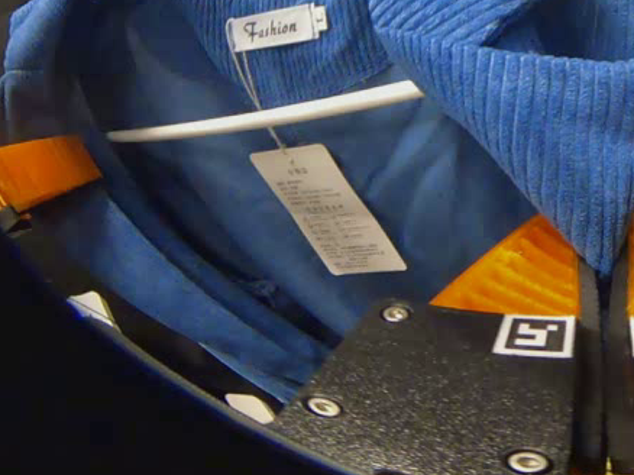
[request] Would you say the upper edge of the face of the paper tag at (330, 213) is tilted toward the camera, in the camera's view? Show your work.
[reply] Normal (right, down, forward): (-0.40, 0.54, -0.74)
Result: Yes.
